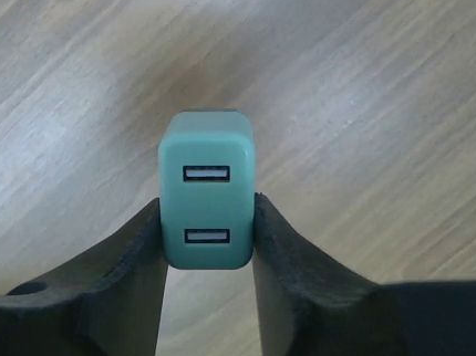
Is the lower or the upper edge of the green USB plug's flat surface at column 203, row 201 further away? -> the lower edge
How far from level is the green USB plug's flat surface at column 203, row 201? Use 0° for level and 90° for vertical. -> 4°
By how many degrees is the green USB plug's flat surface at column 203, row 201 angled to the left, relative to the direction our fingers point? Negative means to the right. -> -2
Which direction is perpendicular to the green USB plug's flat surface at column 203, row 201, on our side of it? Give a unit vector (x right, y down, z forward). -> x=0.05, y=0.31, z=-0.95
